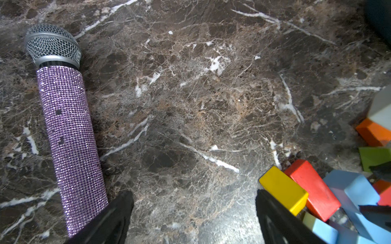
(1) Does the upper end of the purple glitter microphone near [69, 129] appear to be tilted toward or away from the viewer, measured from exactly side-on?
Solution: away from the viewer
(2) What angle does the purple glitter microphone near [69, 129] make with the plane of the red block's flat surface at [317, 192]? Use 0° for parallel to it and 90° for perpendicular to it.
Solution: 2 degrees
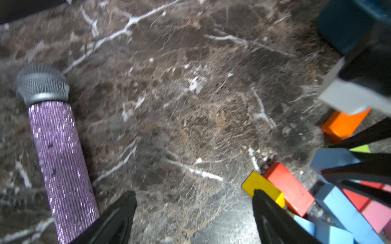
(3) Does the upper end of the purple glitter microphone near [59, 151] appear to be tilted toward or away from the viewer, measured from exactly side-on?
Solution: away from the viewer
